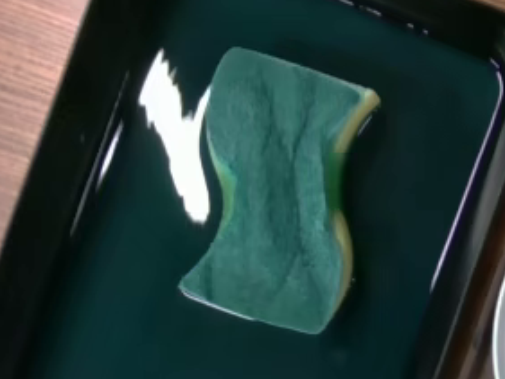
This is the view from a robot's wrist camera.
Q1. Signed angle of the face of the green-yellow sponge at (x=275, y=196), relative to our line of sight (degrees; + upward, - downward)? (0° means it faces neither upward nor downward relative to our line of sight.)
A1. 4

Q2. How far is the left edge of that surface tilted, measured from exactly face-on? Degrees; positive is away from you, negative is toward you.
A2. 9

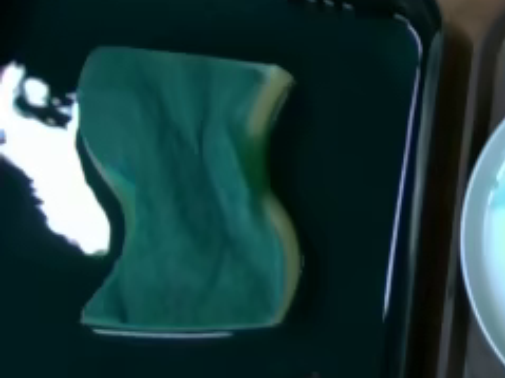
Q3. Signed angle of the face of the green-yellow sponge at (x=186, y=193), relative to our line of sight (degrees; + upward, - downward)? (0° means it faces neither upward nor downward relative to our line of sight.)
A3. 7

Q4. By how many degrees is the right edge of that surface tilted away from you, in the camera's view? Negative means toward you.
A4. -13

